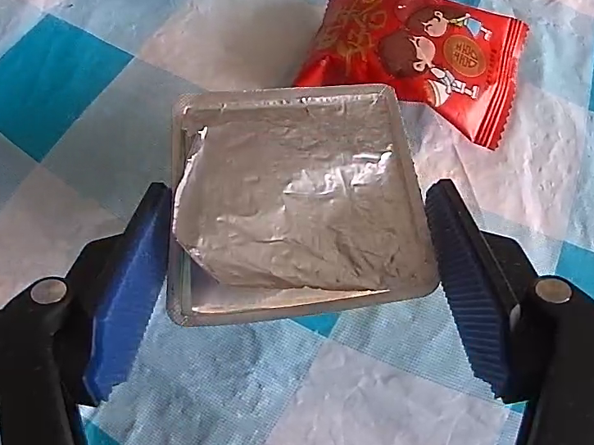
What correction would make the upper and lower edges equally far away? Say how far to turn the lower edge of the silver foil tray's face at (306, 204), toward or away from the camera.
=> Turn it away from the camera by 25°.
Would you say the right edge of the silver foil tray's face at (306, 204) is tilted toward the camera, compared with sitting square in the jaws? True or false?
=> False.
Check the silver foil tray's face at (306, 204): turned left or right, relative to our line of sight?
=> Right.
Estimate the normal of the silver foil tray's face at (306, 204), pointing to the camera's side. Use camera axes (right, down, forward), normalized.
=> [0.15, -0.38, -0.91]
